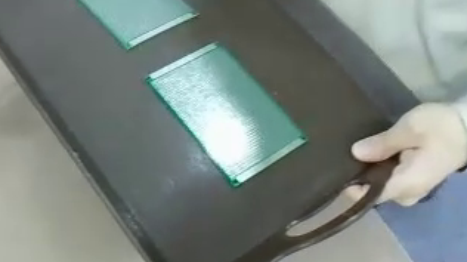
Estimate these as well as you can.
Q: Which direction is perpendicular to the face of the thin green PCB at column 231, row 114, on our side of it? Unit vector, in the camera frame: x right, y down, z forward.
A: x=0.19, y=-0.51, z=-0.84
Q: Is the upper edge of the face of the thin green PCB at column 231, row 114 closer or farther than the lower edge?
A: farther
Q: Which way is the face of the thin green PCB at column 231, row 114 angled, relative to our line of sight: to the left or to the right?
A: to the right
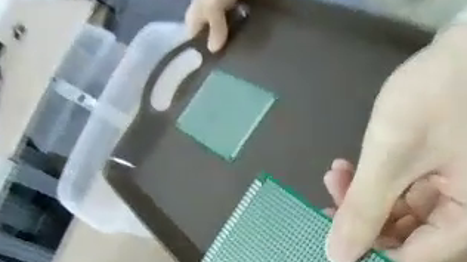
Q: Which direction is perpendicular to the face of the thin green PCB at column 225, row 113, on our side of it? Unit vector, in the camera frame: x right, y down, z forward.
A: x=-0.59, y=-0.45, z=-0.67
